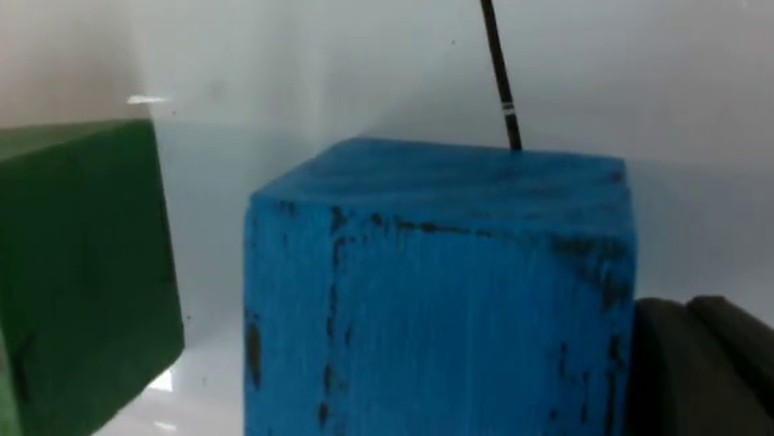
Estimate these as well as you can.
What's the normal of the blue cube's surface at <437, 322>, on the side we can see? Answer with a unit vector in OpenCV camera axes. (-0.28, 0.13, -0.95)
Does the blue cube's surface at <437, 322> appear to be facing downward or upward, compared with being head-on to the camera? Downward
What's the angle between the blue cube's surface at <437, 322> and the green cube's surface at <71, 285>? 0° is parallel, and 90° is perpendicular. 89 degrees
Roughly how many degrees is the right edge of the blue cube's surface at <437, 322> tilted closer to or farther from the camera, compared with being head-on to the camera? 13 degrees closer to the camera
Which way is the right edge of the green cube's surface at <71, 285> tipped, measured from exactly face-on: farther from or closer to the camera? Farther from the camera
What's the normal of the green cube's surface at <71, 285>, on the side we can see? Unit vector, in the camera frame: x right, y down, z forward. (0.96, -0.07, -0.28)
